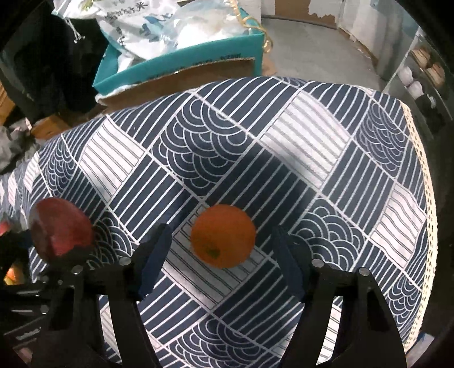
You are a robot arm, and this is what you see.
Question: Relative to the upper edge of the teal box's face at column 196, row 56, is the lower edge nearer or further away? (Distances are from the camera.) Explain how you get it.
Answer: Normal (right, down, forward): (0.21, 0.93, -0.31)
Result: Further away

